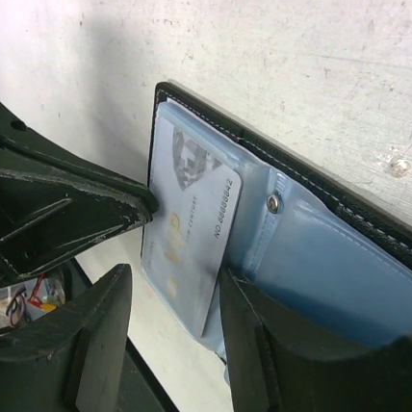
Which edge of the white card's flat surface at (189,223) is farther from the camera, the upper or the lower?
The lower edge.
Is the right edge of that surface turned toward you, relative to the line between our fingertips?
Yes.
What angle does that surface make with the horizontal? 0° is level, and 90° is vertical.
1°.
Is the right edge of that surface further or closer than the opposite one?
Closer.
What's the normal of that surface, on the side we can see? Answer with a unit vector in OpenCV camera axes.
(-0.81, 0.19, -0.56)
